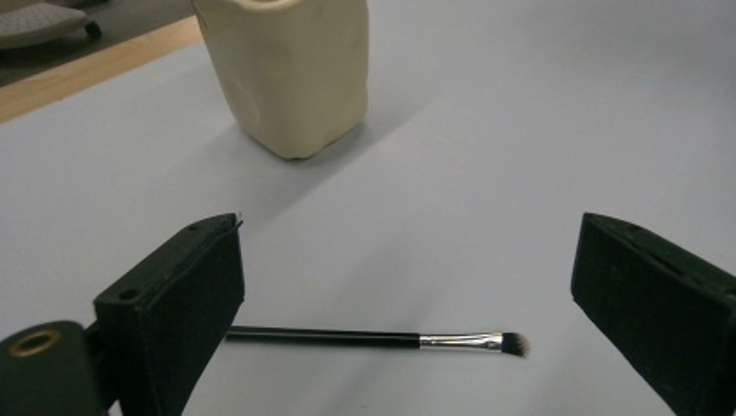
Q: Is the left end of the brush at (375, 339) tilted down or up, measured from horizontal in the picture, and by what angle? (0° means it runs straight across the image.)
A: up by 2°
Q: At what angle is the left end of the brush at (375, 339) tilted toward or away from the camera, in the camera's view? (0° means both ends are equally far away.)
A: 0°
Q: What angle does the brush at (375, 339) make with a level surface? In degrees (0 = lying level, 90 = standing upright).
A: 0°
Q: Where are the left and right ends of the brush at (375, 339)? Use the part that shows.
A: (226, 333) and (526, 344)
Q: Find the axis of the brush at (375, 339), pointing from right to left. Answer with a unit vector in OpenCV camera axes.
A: [-1.00, -0.03, 0.03]
